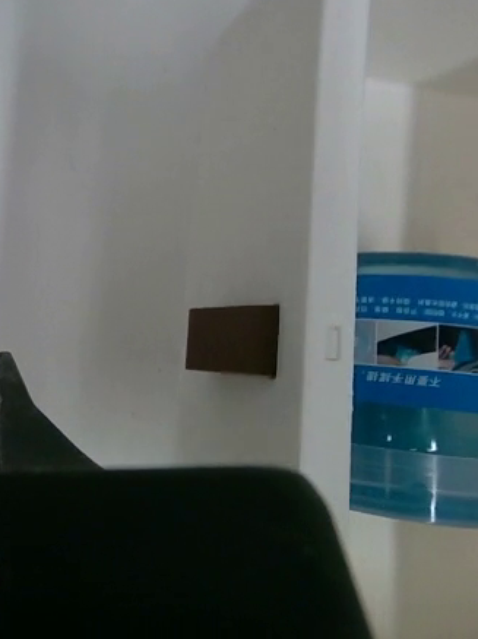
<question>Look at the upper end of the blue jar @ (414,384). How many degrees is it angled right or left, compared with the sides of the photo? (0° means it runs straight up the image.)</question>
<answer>3° right</answer>
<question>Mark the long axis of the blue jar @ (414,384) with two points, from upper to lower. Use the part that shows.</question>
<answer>(420,253) and (408,521)</answer>
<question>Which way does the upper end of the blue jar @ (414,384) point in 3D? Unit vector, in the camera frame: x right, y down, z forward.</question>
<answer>[0.08, -0.99, 0.08]</answer>
